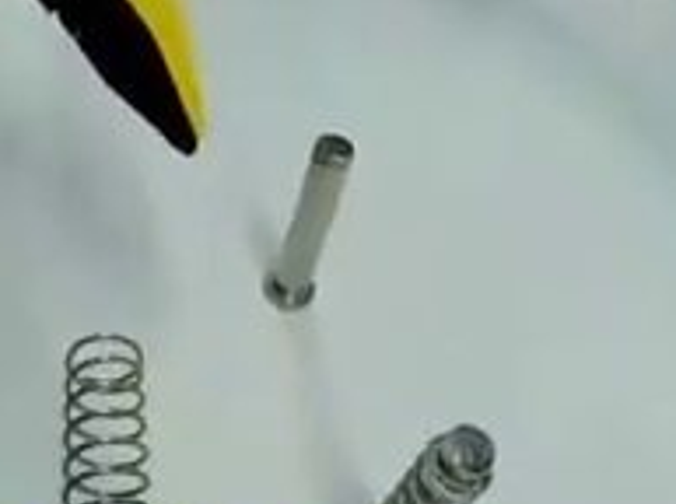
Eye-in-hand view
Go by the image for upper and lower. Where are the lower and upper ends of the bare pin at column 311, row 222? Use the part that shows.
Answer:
column 280, row 307 and column 339, row 135
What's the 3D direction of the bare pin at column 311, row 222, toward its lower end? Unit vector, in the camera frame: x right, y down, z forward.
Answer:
x=-0.28, y=0.70, z=0.66
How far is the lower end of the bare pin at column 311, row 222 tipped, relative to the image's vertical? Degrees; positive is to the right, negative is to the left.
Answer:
-19
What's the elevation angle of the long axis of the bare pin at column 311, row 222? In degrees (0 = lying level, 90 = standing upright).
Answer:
88 deg.
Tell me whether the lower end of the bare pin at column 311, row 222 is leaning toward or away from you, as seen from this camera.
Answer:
Away.
